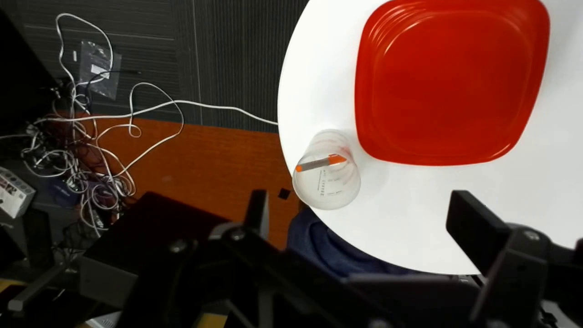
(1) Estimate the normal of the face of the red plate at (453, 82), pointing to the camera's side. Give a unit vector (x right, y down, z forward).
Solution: (-0.13, 0.48, -0.87)
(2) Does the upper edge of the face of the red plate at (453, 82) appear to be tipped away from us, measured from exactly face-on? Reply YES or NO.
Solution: NO
